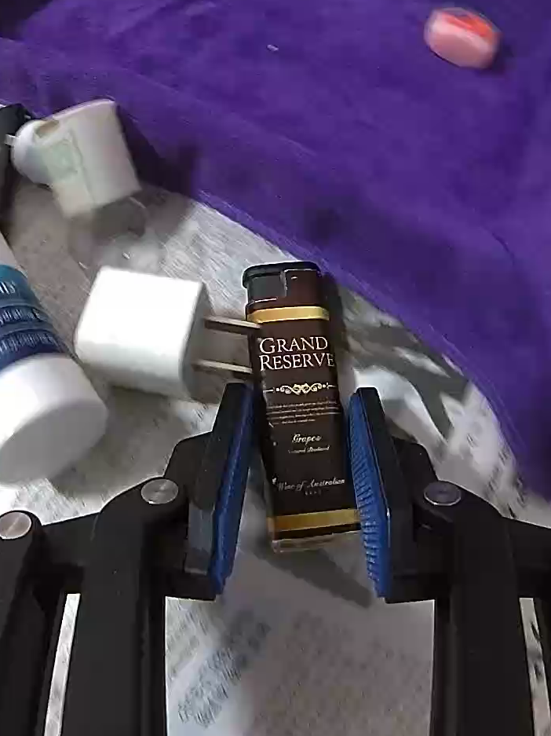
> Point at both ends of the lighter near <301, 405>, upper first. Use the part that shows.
<288, 262> and <315, 547>
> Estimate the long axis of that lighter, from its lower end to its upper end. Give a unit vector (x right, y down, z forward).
(-0.07, -0.95, 0.29)
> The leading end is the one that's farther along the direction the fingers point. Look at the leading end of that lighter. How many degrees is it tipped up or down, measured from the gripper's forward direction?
48 degrees up
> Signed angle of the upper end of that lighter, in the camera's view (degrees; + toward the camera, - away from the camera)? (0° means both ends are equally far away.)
-13
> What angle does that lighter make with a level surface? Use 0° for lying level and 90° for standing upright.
3 degrees
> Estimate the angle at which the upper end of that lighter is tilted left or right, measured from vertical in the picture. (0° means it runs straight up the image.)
5 degrees left
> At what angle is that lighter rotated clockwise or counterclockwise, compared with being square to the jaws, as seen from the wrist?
7 degrees counterclockwise
